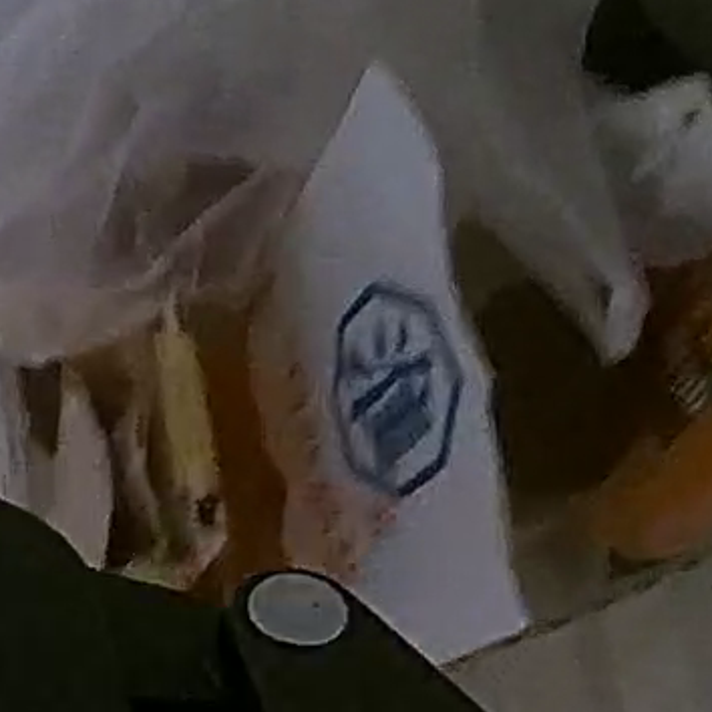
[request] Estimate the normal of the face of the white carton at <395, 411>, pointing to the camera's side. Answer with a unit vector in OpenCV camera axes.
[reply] x=-0.77, y=0.16, z=-0.62
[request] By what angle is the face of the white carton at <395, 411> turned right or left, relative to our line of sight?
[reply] left by 50°
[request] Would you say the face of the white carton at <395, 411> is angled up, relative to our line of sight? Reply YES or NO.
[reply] NO
